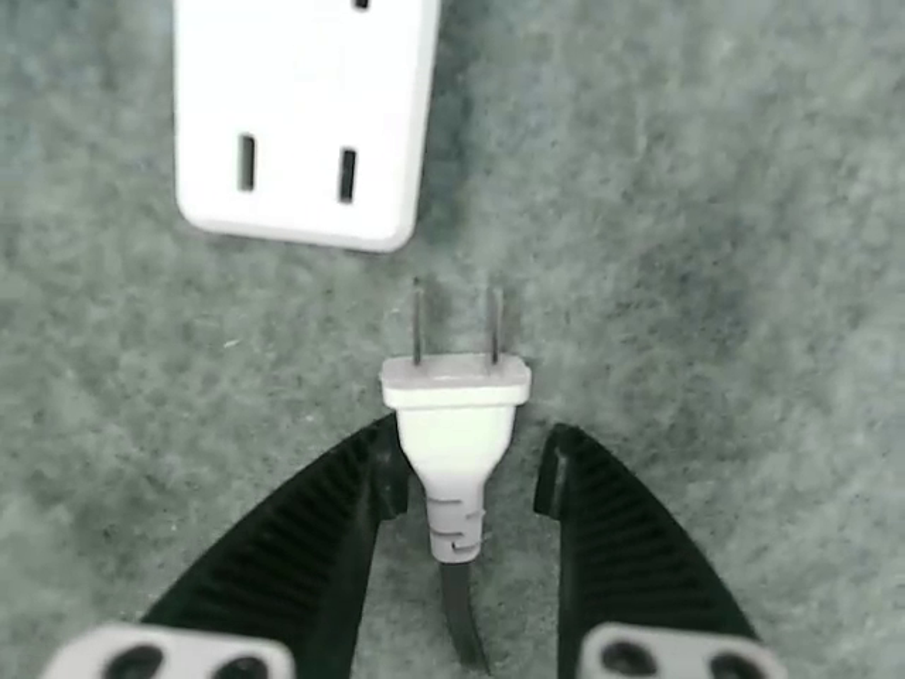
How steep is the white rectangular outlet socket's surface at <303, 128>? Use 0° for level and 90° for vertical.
2°.
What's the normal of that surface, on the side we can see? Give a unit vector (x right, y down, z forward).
[0.09, 0.37, -0.92]
